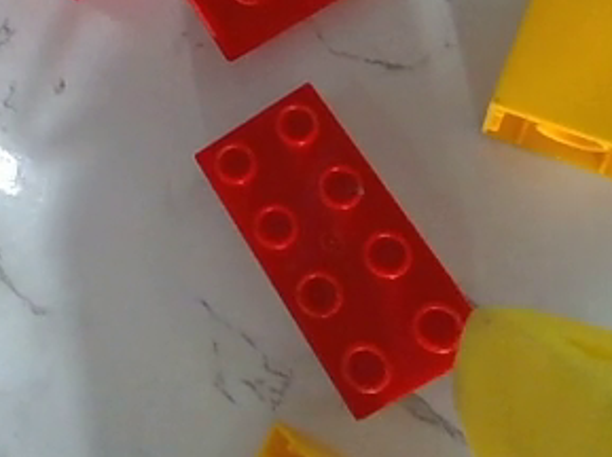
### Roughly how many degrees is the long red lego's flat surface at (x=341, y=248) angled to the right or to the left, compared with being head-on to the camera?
4 deg left.

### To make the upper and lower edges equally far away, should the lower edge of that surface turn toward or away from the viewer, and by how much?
Turn it 6 deg away from the viewer.

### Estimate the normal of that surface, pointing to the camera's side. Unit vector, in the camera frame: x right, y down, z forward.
(-0.11, -0.12, -0.99)

